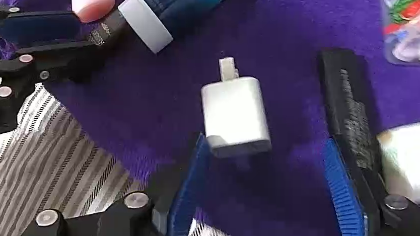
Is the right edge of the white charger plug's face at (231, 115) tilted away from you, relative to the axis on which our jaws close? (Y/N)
N
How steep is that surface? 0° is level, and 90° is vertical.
2°
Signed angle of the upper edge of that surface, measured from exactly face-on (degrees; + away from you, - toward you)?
18
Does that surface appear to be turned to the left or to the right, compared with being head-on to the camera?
To the left
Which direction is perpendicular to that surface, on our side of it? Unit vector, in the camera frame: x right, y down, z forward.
[-0.32, -0.30, -0.90]
